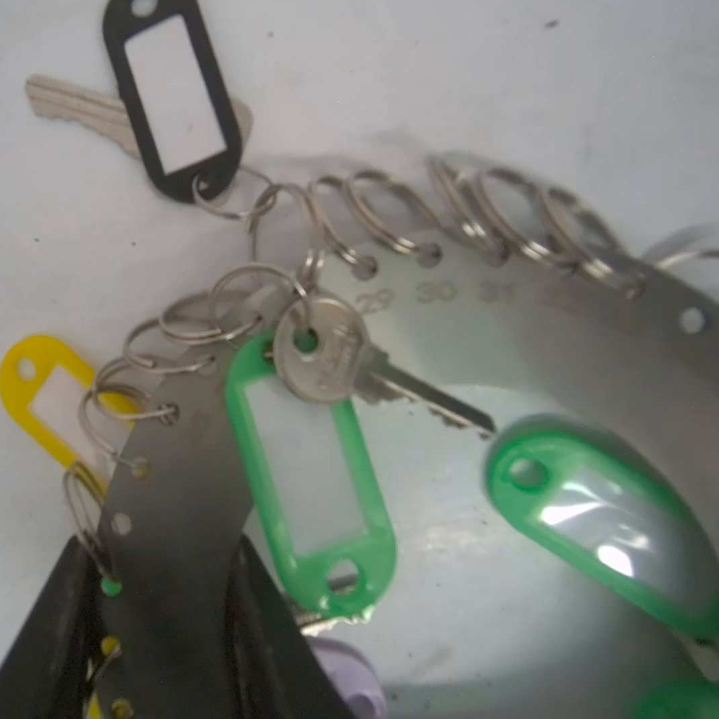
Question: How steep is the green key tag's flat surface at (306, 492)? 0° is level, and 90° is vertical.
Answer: 11°.

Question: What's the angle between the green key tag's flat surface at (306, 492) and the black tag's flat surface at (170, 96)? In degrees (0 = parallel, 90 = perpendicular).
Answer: 11°.

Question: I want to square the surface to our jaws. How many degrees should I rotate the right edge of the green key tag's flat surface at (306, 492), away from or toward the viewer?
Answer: Turn it 2° away from the viewer.

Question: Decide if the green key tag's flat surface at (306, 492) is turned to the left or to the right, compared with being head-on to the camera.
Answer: To the right.

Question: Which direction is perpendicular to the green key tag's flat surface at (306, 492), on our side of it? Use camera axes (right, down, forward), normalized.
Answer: x=0.39, y=0.05, z=-0.92

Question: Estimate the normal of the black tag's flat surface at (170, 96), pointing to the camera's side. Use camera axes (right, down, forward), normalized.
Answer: x=0.26, y=0.18, z=-0.95

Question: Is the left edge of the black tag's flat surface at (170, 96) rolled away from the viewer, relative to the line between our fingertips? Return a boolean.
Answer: True

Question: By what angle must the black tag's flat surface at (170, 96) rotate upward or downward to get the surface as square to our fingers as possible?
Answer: Turn it 22° downward.

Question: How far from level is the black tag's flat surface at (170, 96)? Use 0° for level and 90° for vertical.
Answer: 1°.

